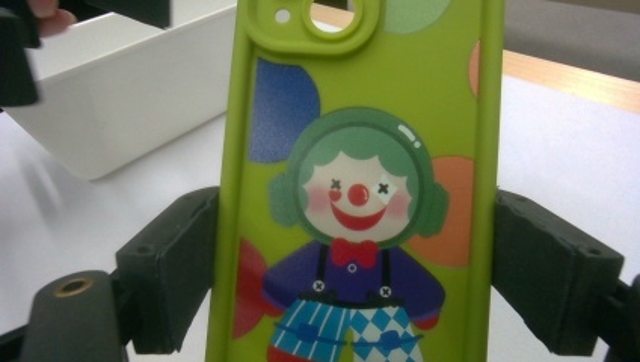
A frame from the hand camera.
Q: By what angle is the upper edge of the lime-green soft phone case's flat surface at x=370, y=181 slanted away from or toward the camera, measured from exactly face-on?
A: 2° away from the camera.
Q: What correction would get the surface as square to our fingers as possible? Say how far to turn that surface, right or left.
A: Turn it 4° right.
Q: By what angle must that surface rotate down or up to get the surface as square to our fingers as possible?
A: Turn it 20° down.
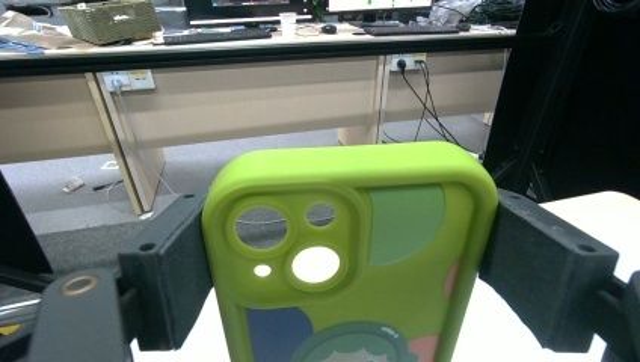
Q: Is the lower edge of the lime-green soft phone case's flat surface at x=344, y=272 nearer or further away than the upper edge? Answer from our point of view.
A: Further away.
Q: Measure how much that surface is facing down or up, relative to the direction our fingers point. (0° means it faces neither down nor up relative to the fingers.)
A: 5° down.
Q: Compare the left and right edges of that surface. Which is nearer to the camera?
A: The left edge.
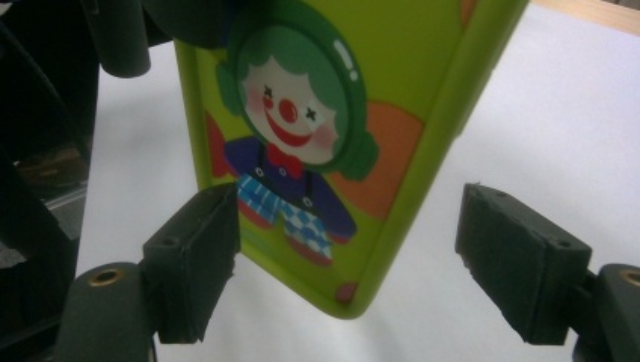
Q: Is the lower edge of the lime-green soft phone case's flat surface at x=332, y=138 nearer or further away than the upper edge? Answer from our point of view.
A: Further away.
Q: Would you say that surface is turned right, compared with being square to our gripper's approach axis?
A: No.
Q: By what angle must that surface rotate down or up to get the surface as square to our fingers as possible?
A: Turn it 18° up.
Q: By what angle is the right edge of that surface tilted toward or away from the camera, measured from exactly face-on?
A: 37° toward the camera.
